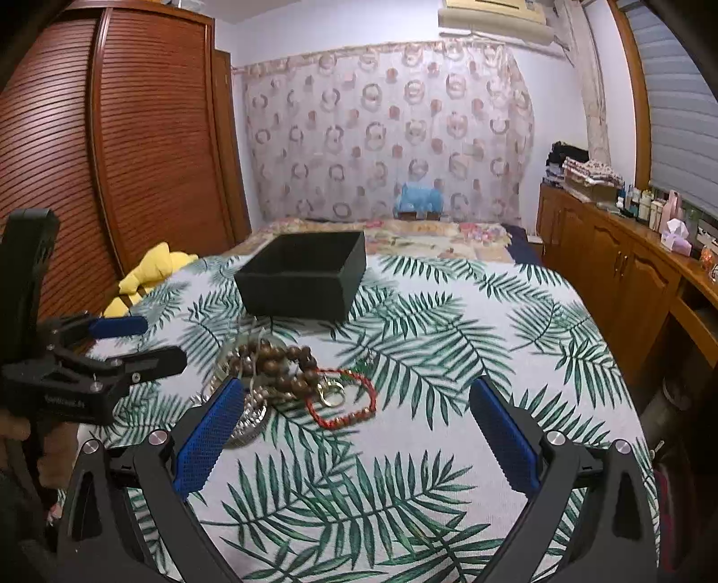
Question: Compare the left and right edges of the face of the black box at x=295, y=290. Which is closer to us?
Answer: Right

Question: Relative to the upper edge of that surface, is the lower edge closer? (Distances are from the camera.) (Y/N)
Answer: N

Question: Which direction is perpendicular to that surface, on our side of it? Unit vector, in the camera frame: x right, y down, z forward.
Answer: x=-0.18, y=0.54, z=-0.82

